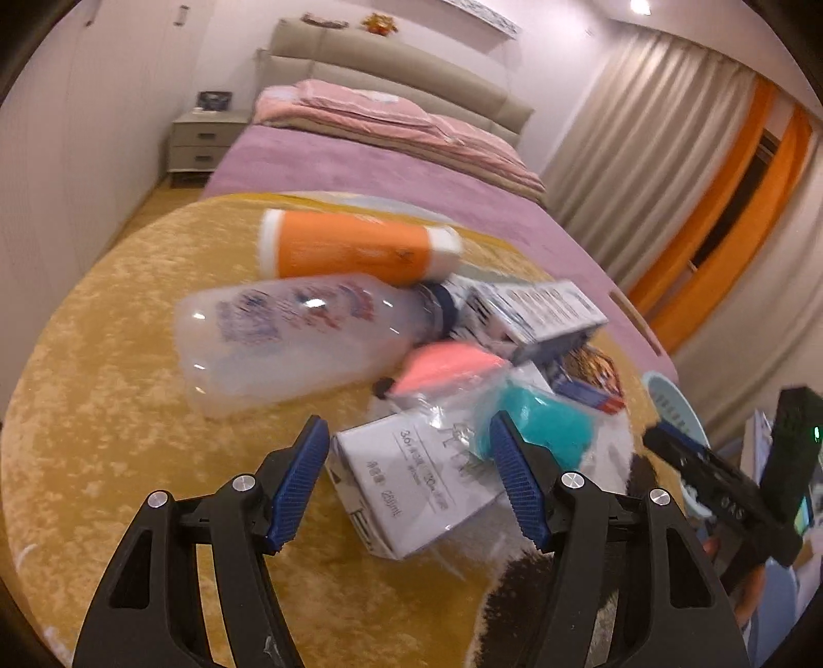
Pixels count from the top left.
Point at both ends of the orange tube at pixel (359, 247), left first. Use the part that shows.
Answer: (257, 242) and (461, 259)
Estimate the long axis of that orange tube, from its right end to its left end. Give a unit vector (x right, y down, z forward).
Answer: x=-0.98, y=-0.07, z=-0.17
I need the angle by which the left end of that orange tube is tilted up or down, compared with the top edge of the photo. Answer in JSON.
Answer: {"direction": "up", "degrees": 5}
